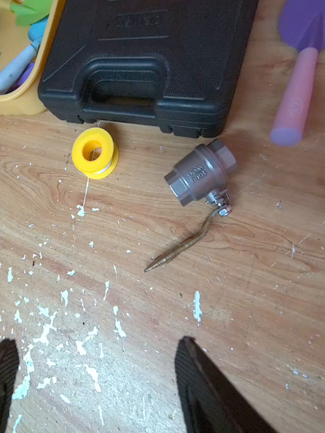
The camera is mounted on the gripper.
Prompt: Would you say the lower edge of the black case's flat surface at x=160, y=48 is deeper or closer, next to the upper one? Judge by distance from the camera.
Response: closer

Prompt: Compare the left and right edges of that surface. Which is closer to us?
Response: right

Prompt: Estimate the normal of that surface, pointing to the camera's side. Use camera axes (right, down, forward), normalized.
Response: x=-0.14, y=-0.18, z=-0.97

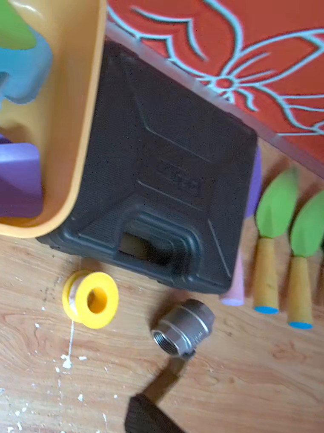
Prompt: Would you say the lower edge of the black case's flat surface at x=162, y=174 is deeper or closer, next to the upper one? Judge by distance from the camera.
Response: closer

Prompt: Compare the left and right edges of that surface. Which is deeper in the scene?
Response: right

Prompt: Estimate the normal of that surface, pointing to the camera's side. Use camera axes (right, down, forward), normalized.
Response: x=0.75, y=-0.07, z=-0.66

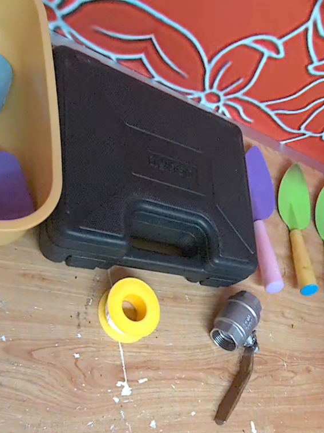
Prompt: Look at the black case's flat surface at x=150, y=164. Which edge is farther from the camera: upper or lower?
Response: upper

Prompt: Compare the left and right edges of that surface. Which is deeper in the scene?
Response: right

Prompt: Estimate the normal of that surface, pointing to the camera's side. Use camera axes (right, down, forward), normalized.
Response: x=0.48, y=-0.45, z=-0.76

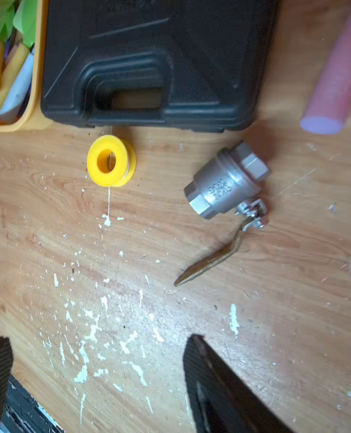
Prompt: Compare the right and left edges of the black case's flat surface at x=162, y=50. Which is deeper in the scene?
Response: left

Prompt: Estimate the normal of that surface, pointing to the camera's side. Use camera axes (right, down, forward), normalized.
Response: x=-0.31, y=0.08, z=-0.95

